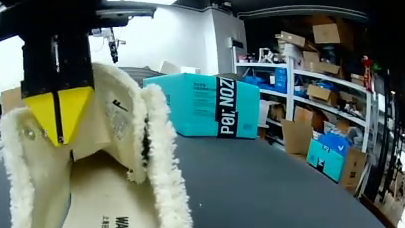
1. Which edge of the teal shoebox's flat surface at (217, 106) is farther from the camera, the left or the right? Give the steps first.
Normal (right, down, forward): x=0.49, y=0.13, z=-0.86
Result: The right edge
